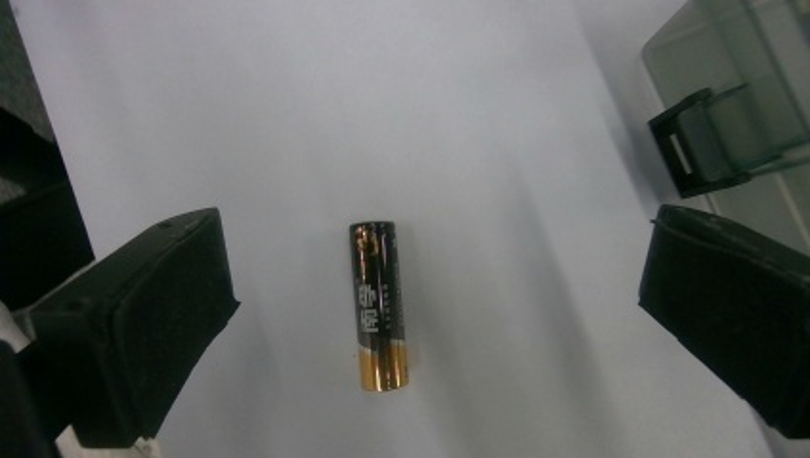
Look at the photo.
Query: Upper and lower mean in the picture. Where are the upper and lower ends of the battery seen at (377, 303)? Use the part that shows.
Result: (370, 221) and (385, 390)
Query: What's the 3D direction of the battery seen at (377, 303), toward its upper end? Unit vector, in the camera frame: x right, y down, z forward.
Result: [-0.09, -0.99, 0.05]
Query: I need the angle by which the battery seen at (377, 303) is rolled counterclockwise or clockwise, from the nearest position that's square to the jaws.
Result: 6° counterclockwise.
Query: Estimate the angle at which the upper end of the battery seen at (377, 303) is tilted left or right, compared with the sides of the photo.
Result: 5° left.
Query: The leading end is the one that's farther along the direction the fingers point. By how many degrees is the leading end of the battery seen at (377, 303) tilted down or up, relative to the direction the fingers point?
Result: 69° up.
